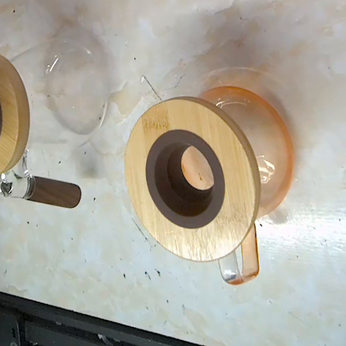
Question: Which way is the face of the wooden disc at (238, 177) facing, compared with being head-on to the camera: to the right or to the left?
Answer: Left

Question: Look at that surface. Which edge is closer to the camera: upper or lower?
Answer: Upper

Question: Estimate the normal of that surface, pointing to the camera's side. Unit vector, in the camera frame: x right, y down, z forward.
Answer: x=-0.50, y=0.28, z=-0.82

